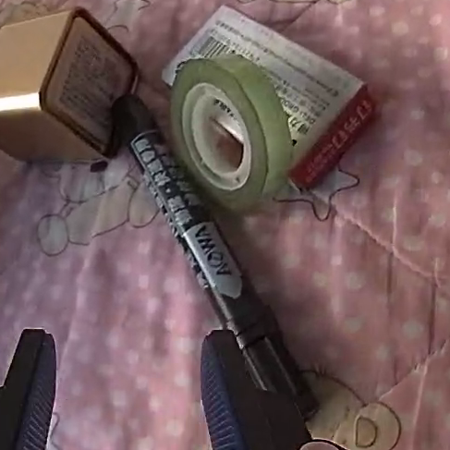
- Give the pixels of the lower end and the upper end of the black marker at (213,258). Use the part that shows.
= (304,419) and (118,99)
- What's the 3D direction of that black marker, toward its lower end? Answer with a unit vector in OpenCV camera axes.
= x=0.46, y=0.73, z=-0.51
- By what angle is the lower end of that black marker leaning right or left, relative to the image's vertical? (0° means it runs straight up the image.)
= right by 30 deg
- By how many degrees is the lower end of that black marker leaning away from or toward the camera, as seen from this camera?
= toward by 32 deg
